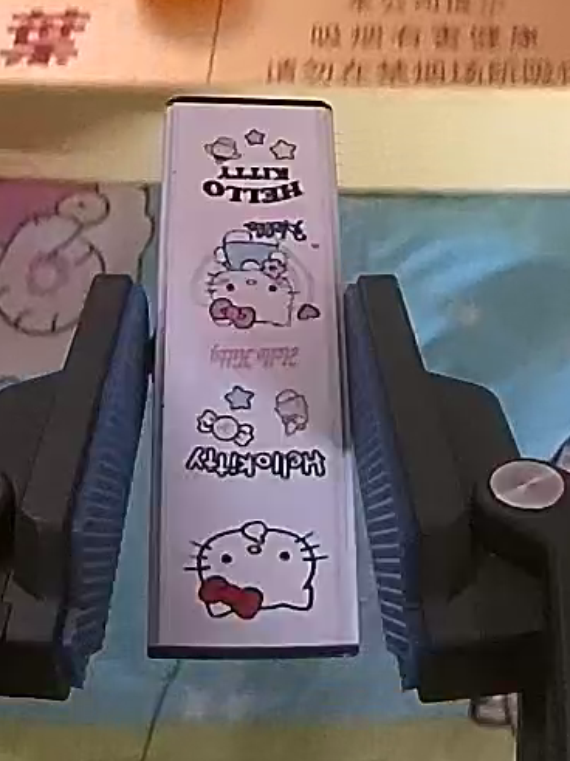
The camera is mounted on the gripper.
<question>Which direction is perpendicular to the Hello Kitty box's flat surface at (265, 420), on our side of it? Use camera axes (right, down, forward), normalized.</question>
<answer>(0.11, -0.29, -0.95)</answer>
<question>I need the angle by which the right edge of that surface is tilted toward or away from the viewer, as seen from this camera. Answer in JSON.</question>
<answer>{"direction": "away", "degrees": 5}</answer>
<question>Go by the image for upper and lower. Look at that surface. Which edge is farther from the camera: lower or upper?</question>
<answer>upper</answer>
